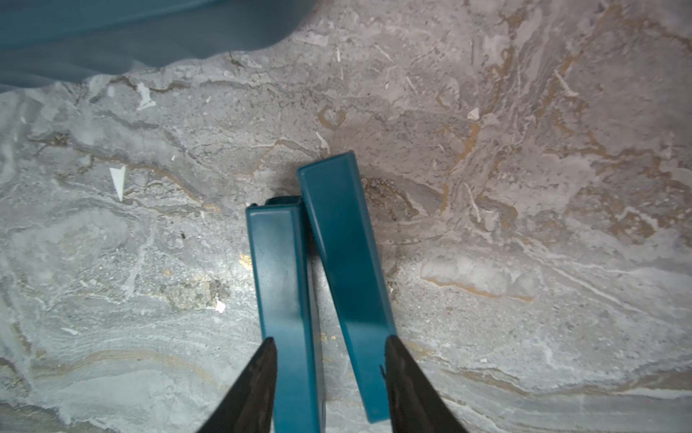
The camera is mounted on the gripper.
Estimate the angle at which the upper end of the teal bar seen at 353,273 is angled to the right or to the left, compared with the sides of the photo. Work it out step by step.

Ends: upper 328,157; lower 385,419
Result: Left by 12 degrees

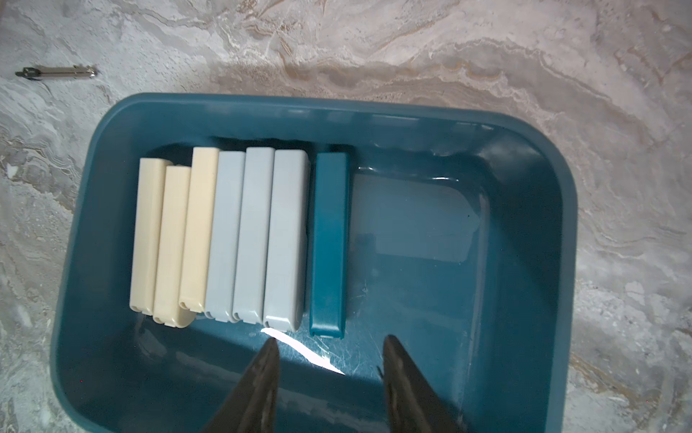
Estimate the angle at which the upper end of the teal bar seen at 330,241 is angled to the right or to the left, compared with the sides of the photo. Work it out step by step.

Ends: upper 331,152; lower 328,337
Result: Right by 1 degree

